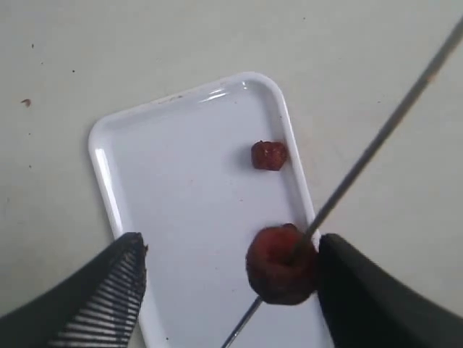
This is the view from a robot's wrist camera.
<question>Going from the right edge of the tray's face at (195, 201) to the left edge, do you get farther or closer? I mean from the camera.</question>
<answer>Farther.</answer>
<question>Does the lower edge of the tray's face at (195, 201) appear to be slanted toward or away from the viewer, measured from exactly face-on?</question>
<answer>Away.</answer>
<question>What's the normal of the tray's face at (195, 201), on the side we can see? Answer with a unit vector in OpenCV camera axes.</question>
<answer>[-0.30, 0.20, -0.93]</answer>
